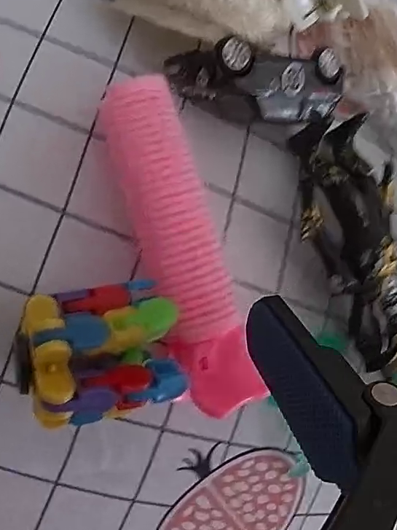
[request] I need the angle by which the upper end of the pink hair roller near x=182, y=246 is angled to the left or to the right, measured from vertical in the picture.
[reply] left by 18 degrees
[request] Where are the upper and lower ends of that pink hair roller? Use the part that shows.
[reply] x=124, y=80 and x=231, y=414
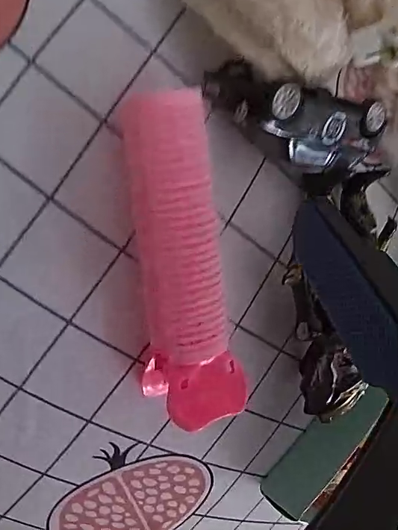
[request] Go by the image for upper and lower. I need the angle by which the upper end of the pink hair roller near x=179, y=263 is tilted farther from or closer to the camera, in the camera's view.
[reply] closer by 19 degrees
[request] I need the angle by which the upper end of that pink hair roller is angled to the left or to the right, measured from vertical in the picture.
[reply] left by 7 degrees
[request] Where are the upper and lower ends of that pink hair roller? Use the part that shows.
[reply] x=157, y=92 and x=196, y=430
